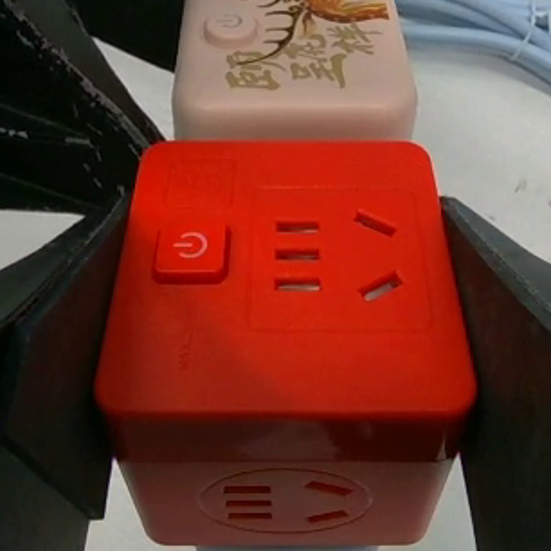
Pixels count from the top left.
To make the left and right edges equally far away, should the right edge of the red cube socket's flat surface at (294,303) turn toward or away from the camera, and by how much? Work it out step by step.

Normal (right, down, forward): x=-0.02, y=-0.53, z=-0.85
Result: 0 degrees

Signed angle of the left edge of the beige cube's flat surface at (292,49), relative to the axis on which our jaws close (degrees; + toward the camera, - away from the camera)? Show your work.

Normal (right, down, forward): x=0.01, y=-0.52, z=-0.86
Line between the fingertips: x=1.00, y=0.00, z=-0.03
Result: 2

